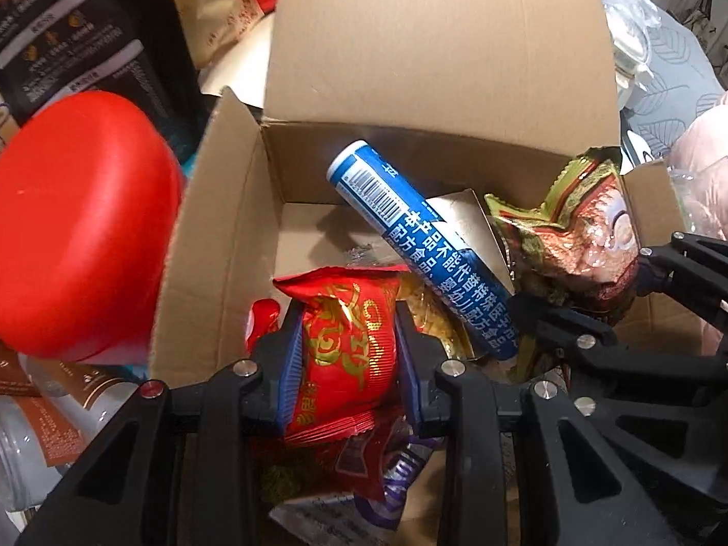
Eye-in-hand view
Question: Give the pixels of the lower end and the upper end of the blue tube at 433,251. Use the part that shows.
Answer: 521,351 and 339,153

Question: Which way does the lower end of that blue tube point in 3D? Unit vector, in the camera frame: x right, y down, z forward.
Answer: [0.68, 0.73, 0.02]

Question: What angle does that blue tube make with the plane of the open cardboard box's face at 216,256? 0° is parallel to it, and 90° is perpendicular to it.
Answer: 45 degrees

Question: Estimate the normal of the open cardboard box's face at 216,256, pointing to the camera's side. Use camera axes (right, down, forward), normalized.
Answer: [1.00, 0.04, 0.02]

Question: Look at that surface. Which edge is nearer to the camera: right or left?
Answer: left

